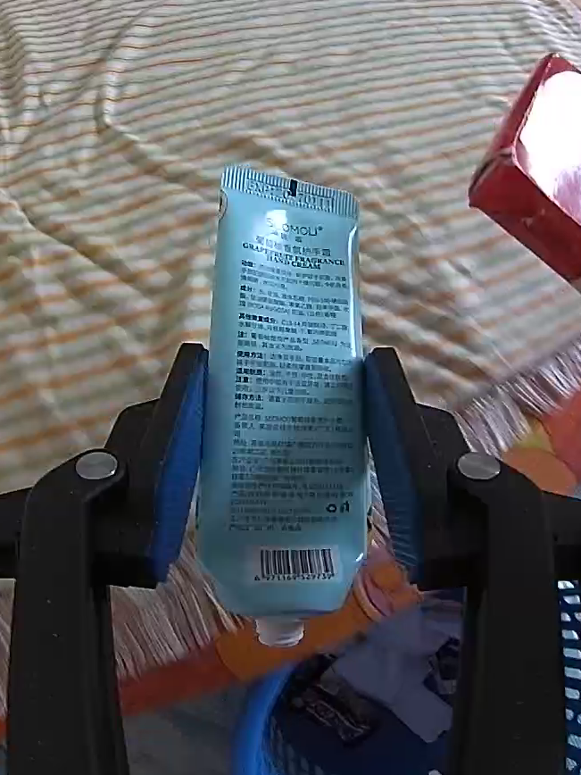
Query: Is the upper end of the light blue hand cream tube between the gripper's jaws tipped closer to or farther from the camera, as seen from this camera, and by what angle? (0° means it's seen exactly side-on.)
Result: 13° farther.
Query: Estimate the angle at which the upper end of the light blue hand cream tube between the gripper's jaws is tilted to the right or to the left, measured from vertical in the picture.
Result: 1° right.
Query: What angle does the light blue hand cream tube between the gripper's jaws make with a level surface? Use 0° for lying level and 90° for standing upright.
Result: 4°.
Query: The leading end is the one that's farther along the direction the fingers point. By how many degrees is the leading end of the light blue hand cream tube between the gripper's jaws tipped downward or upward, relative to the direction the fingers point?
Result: 45° up.
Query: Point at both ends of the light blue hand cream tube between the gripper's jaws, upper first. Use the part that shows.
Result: (289, 166) and (281, 646)
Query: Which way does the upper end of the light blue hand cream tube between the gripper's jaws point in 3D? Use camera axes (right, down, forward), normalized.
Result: x=0.01, y=-0.97, z=0.22
